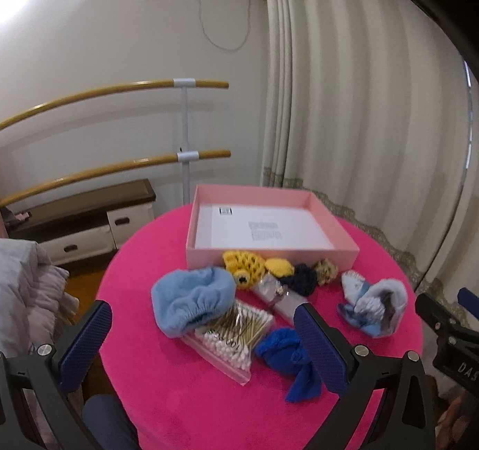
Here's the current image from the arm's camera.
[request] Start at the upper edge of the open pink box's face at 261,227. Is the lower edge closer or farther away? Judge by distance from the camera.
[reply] closer
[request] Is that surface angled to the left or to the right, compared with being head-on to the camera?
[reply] to the right
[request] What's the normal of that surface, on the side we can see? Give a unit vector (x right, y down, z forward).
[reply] x=0.08, y=-0.85, z=-0.51
